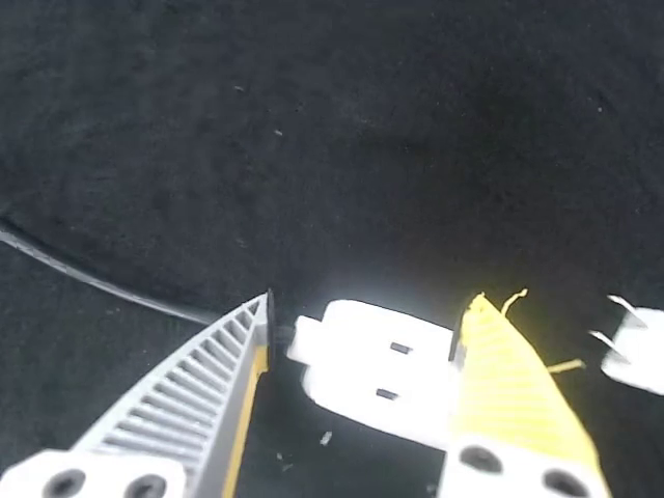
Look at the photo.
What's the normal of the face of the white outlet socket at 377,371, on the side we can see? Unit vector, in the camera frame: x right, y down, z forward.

(0.03, -0.20, -0.98)

